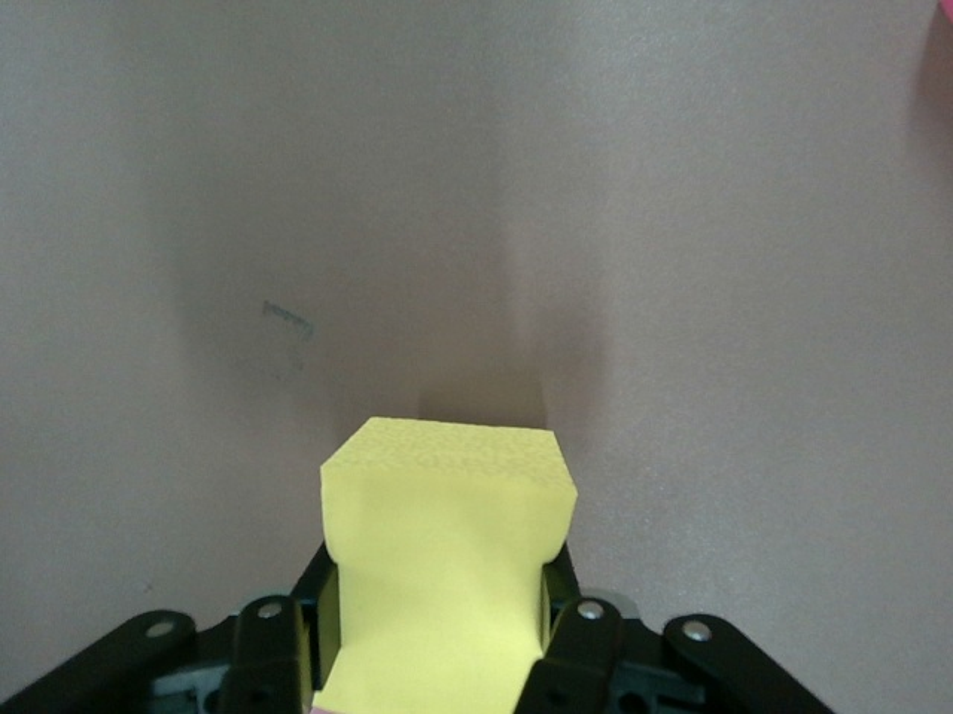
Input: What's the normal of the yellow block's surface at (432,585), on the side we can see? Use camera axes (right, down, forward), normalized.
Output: (0.01, 0.10, -0.99)
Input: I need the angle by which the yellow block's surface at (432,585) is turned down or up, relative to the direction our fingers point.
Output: down by 1°
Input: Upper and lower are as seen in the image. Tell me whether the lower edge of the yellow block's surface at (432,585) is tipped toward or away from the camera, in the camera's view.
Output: away
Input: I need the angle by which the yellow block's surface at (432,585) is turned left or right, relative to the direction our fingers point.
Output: right by 1°
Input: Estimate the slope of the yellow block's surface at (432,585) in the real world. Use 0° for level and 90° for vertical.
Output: 7°
